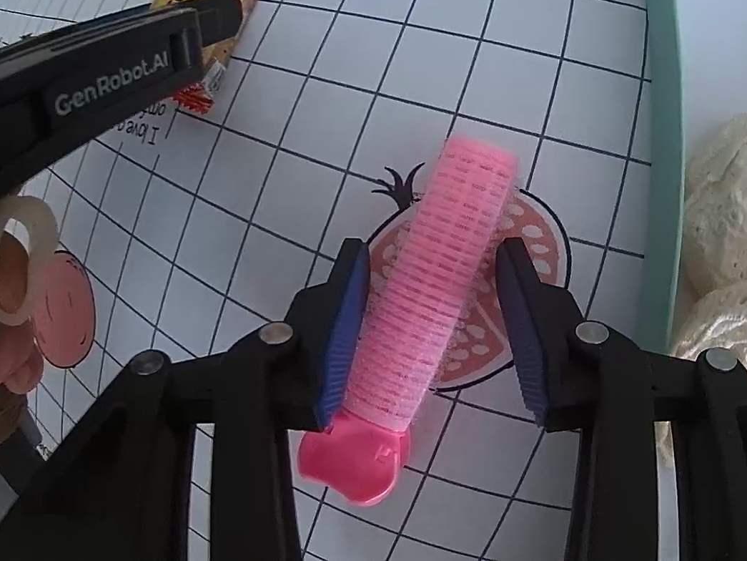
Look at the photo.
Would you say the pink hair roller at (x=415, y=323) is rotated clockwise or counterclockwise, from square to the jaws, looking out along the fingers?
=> CW
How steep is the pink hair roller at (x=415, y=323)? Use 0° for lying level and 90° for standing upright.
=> 6°
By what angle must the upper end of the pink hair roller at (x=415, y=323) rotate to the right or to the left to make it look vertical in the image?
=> turn it 22° left
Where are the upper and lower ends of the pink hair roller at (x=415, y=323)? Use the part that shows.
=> (x=484, y=143) and (x=341, y=497)
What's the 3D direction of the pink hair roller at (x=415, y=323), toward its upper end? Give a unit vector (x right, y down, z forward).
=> (0.38, -0.93, -0.03)
